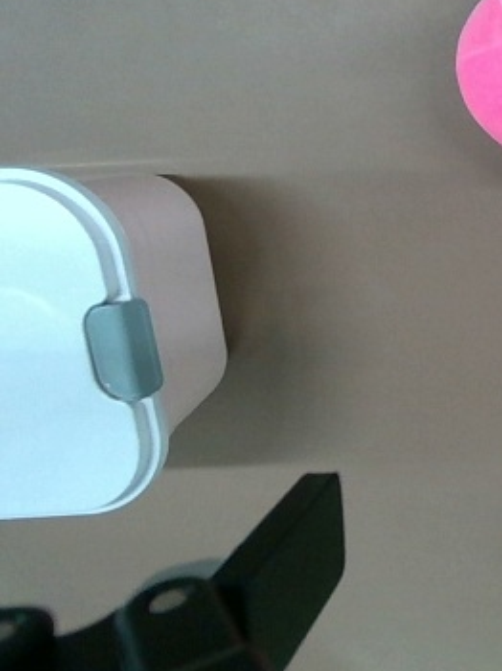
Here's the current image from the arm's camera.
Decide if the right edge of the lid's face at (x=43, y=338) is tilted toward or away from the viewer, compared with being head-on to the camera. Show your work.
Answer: Normal (right, down, forward): (-0.43, 0.37, -0.83)
Result: Toward the viewer.
